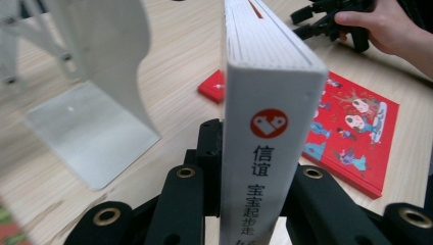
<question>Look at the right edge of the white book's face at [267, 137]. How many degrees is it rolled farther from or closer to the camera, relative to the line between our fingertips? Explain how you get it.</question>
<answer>Normal (right, down, forward): [-0.06, 0.58, -0.81]
Line between the fingertips: [1.00, 0.00, 0.00]
Result: 3 degrees closer to the camera</answer>
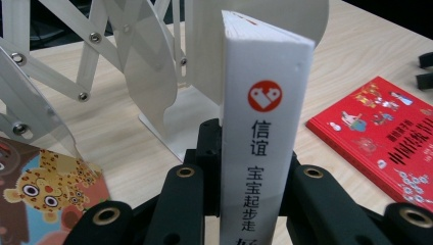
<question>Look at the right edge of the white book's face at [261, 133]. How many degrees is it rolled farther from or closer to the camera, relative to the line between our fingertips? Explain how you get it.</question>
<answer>Normal (right, down, forward): [-0.05, 0.48, -0.87]
Line between the fingertips: [1.00, 0.00, 0.00]
Result: 3 degrees closer to the camera</answer>
